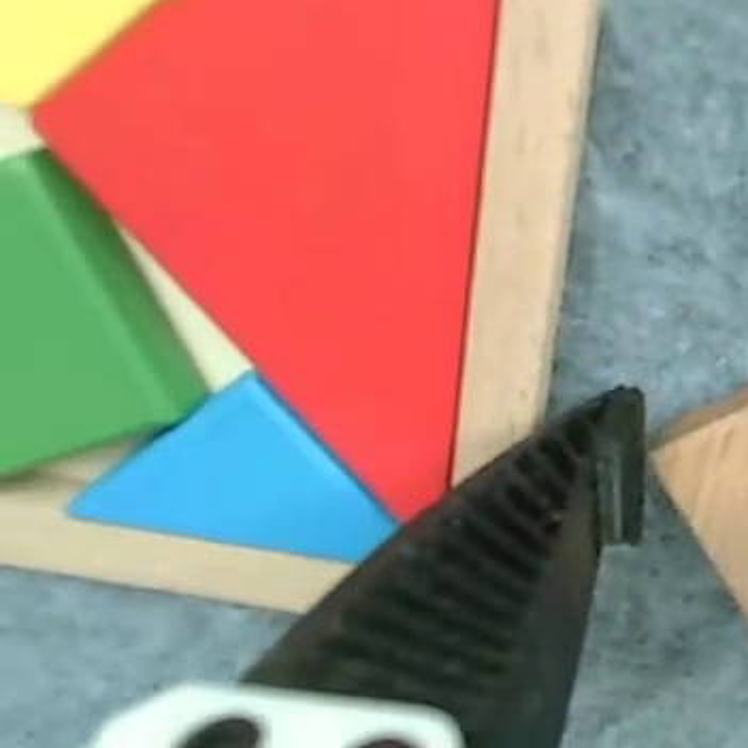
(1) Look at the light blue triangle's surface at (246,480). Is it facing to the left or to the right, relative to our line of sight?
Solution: Left.
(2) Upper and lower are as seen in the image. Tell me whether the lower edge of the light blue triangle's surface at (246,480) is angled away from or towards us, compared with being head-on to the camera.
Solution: Away.
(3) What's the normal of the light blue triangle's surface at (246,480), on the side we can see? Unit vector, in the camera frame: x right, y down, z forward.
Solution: x=-0.32, y=0.46, z=-0.83
